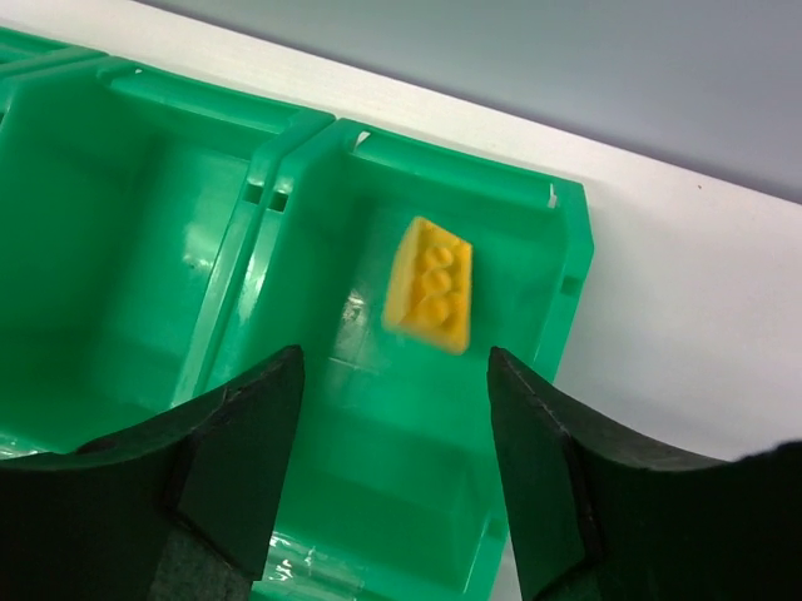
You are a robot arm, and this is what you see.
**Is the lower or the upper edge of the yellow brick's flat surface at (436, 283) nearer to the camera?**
Lower.

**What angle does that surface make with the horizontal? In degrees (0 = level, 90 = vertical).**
23°.

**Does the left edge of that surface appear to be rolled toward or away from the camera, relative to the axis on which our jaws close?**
Toward.

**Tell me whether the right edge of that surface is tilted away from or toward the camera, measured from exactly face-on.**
Away.

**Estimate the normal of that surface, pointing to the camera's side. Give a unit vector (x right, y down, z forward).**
x=0.29, y=-0.25, z=-0.93

